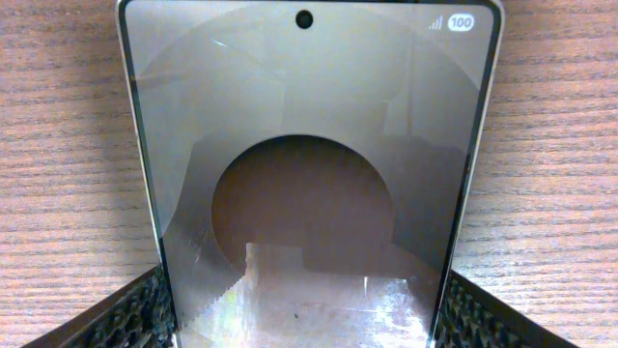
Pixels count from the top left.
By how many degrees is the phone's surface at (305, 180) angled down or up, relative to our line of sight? 23° down.
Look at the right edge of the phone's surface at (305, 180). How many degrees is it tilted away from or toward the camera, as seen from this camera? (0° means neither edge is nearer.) 3° toward.
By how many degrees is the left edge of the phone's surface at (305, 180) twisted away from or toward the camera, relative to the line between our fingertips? 2° away.
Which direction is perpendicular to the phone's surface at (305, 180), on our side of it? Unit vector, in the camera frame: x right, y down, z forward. [-0.04, 0.38, -0.92]
